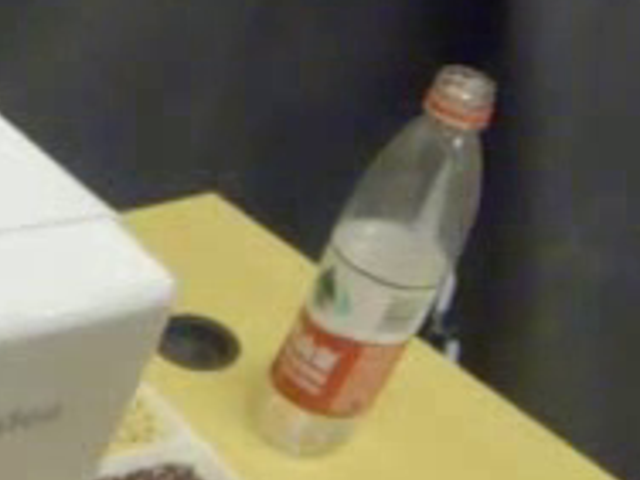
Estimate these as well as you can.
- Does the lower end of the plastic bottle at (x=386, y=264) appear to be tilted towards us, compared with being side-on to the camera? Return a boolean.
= False
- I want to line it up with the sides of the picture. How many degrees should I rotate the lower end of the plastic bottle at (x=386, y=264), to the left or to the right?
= Turn it to the right by 27 degrees.
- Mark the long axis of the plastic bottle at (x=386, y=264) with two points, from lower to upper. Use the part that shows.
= (x=280, y=450) and (x=471, y=69)
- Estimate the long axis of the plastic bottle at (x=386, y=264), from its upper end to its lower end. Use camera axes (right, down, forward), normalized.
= [-0.36, 0.87, 0.34]
